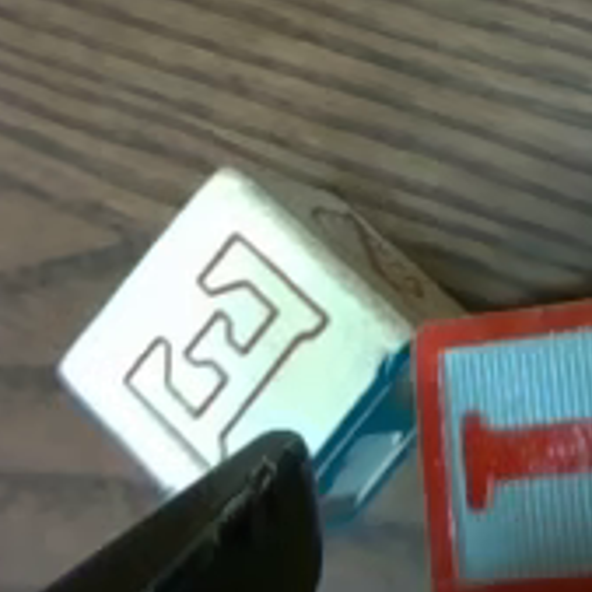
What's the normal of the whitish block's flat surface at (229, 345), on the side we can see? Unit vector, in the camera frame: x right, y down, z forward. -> x=-0.48, y=-0.08, z=-0.88
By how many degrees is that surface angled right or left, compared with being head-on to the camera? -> Left by 31 degrees
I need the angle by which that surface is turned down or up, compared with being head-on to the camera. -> Up by 3 degrees
